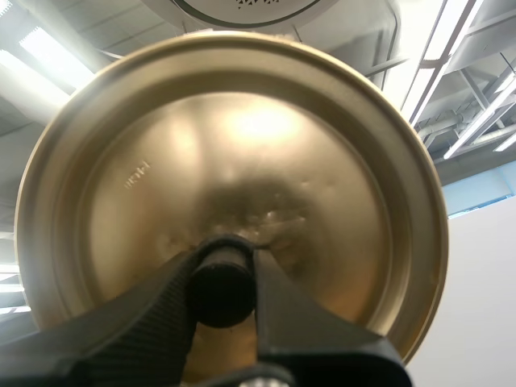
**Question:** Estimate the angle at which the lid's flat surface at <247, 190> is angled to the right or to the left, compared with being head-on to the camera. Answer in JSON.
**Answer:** {"direction": "left", "degrees": 4}

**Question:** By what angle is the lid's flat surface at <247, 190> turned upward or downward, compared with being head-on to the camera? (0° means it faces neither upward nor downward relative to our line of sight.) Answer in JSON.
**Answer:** {"direction": "down", "degrees": 7}

